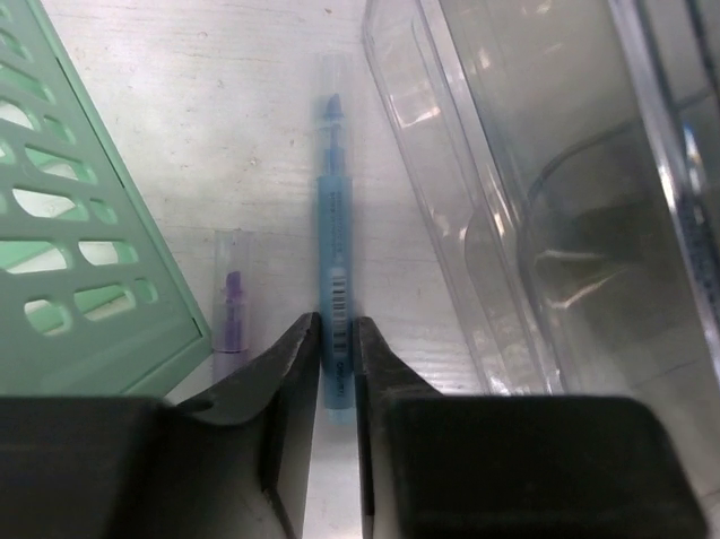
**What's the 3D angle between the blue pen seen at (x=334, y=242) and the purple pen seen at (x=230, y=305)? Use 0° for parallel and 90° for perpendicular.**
6 degrees.

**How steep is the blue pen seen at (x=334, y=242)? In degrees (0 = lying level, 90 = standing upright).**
5 degrees.

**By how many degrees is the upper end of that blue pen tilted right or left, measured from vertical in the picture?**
1 degree left.

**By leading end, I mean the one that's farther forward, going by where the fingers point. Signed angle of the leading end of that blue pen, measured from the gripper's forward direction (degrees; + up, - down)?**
40

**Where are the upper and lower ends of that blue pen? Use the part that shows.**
(x=331, y=54) and (x=337, y=421)

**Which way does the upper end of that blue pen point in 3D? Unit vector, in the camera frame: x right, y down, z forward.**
(-0.02, -1.00, 0.01)

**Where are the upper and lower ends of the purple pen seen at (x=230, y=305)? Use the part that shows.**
(x=232, y=230) and (x=230, y=381)

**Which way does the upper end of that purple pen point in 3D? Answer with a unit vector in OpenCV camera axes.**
(-0.01, -0.99, 0.11)

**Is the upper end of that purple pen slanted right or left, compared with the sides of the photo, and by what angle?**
1 degree right.

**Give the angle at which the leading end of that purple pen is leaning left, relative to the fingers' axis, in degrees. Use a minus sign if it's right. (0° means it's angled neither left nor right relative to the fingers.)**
1

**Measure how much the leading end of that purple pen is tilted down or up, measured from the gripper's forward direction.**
34 degrees up.

